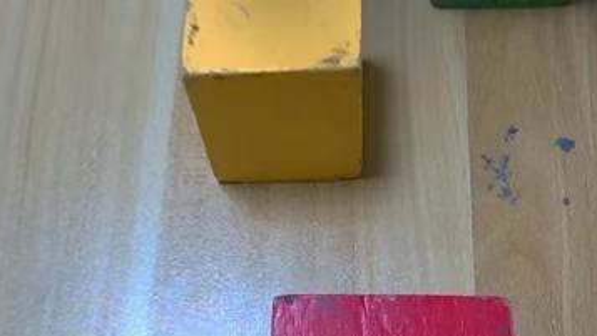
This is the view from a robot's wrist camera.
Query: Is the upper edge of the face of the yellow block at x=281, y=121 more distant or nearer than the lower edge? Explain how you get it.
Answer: Normal (right, down, forward): x=-0.02, y=0.79, z=-0.61
Result: nearer
